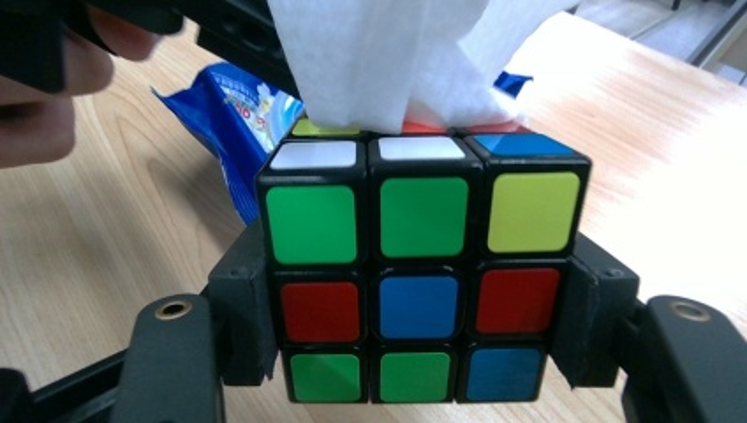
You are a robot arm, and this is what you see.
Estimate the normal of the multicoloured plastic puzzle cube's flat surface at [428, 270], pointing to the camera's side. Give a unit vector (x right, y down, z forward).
[0.03, 0.34, -0.94]
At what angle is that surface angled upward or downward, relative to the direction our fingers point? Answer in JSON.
{"direction": "down", "degrees": 2}
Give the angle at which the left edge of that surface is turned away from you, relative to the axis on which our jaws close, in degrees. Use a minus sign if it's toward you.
-1
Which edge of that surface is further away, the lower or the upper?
The lower edge.
